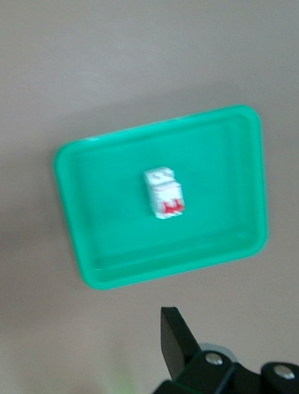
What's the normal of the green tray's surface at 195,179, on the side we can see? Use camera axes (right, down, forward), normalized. [0.24, 0.26, -0.94]
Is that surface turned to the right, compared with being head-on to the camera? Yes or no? Yes.
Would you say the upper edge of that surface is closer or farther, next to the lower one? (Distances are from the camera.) Closer.
